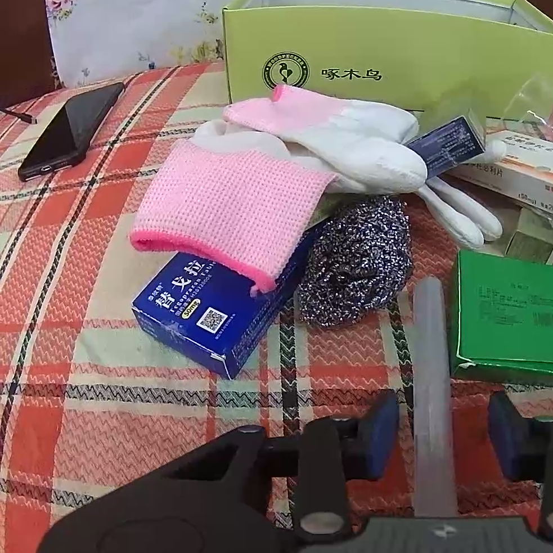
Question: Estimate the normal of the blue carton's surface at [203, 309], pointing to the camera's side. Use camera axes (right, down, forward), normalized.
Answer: x=-0.08, y=-0.67, z=-0.74

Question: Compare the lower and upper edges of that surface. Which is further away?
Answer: Upper

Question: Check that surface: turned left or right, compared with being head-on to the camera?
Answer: Left

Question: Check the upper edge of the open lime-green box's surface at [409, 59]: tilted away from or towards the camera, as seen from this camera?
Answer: Towards

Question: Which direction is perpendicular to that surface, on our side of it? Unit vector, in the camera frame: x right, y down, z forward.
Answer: x=-0.06, y=0.79, z=-0.61

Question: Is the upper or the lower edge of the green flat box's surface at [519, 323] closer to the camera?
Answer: Lower

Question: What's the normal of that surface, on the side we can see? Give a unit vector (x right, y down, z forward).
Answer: x=-0.08, y=-0.62, z=-0.78

